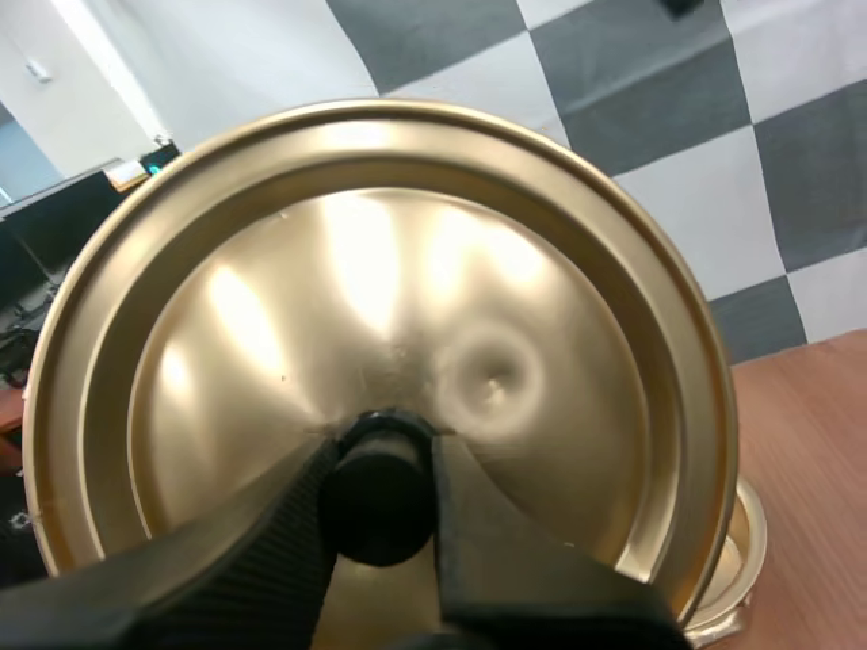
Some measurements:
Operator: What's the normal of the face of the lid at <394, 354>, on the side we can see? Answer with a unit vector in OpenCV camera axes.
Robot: x=-0.02, y=-0.01, z=-1.00
